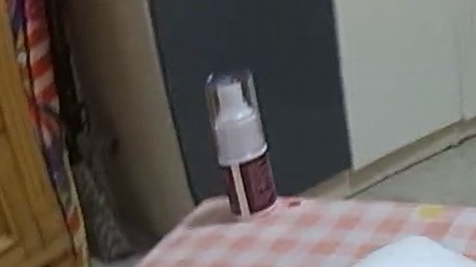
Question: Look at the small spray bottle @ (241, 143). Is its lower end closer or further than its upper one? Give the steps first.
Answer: Ends: lower (257, 213); upper (227, 73)
Axis, upper to lower (right, down, forward): x=0.24, y=0.96, z=0.12
Result: Further

